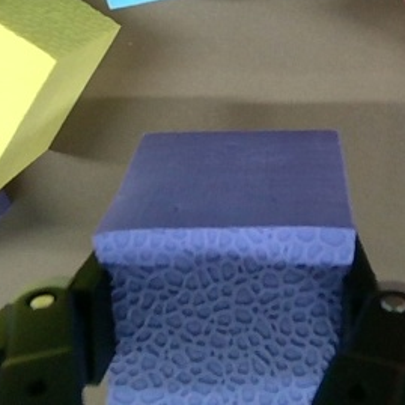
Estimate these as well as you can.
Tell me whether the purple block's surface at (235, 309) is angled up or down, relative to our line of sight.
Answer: Down
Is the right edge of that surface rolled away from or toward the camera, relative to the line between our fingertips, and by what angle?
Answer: Toward by 1 degree
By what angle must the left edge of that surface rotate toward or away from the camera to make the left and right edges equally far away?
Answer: Turn it toward the camera by 5 degrees
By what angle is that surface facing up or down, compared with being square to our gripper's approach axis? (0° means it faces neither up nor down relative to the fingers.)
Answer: Down by 2 degrees
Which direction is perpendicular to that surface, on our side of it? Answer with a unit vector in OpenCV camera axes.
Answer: x=-0.12, y=0.37, z=-0.92
